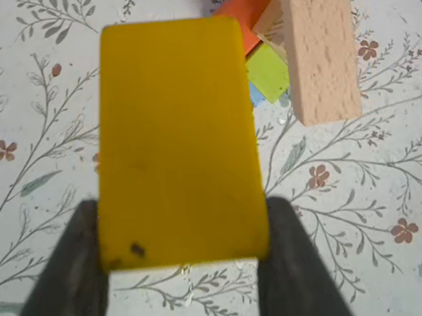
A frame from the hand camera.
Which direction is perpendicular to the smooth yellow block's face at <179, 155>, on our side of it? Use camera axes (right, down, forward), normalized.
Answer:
[0.01, -0.15, -0.99]
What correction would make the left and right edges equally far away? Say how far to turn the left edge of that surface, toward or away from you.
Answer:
Turn it 3 degrees toward me
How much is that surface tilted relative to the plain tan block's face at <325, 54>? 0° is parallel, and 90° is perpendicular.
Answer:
32 degrees
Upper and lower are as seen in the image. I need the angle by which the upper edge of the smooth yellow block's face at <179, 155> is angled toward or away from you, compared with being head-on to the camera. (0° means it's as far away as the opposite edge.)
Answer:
9 degrees away
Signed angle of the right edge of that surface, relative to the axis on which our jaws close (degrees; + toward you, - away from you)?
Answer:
3
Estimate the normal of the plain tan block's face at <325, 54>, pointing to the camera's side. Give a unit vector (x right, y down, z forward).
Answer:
[0.16, 0.38, -0.91]
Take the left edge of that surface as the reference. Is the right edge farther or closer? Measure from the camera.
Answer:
Farther
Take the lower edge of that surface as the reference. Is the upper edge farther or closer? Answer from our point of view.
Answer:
Closer
